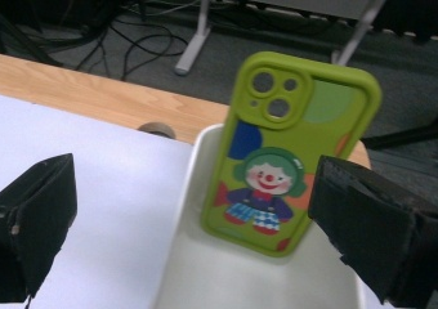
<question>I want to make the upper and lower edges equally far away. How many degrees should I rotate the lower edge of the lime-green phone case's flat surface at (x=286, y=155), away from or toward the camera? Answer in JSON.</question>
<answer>{"turn": "toward", "degrees": 31}</answer>
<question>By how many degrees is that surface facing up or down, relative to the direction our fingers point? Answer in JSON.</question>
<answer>{"direction": "down", "degrees": 16}</answer>
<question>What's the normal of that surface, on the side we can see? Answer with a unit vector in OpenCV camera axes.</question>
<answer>(-0.16, 0.52, -0.84)</answer>
